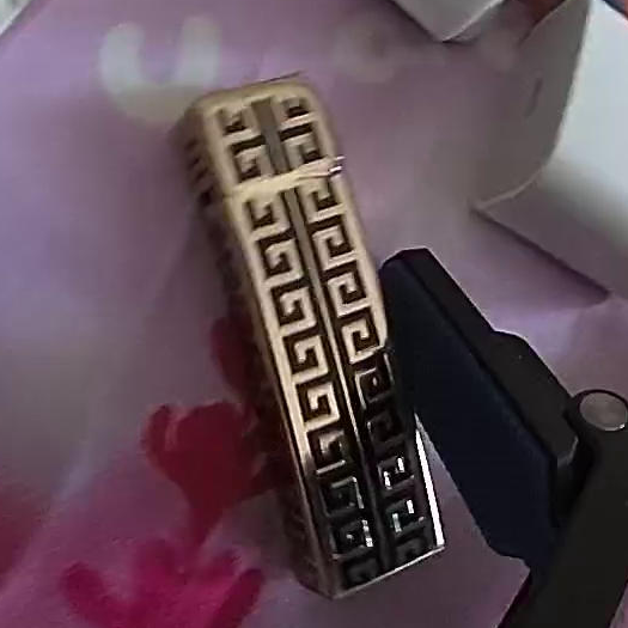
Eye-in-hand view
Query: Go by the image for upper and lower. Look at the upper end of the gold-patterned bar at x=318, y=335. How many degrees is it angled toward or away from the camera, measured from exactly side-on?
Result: 7 degrees toward
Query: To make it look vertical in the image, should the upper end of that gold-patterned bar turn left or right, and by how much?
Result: turn it 16 degrees right
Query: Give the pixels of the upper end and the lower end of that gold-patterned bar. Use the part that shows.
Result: x=241, y=84 and x=380, y=585
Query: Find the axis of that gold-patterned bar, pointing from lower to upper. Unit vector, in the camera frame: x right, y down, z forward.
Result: [-0.29, -0.95, -0.08]
